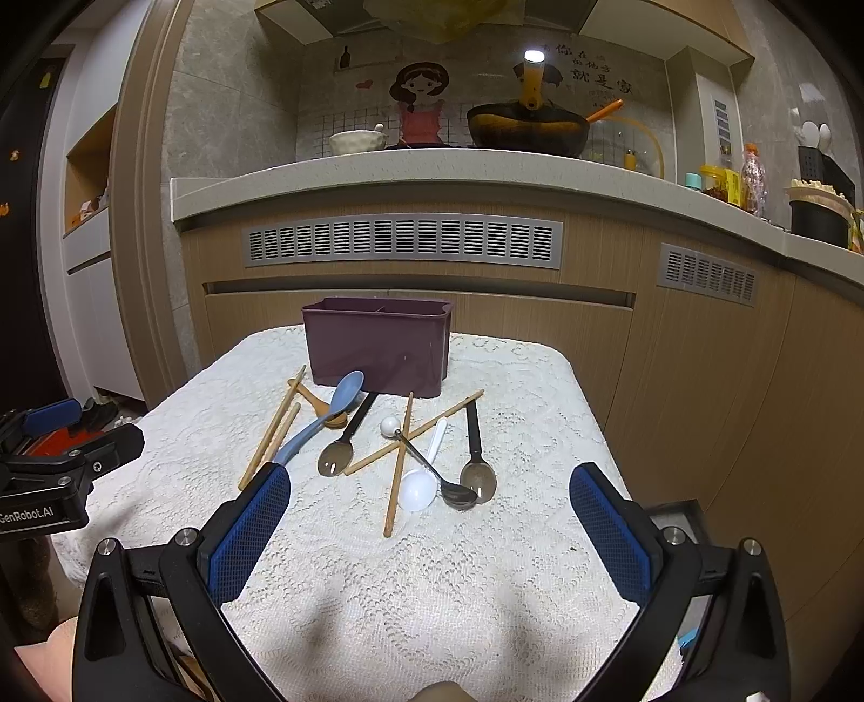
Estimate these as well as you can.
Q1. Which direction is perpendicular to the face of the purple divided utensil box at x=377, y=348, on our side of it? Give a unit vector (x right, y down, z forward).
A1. (-0.20, 0.36, -0.91)

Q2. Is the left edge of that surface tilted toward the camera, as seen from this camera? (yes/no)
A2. No.

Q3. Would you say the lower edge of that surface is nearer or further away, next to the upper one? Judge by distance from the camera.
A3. Further away.

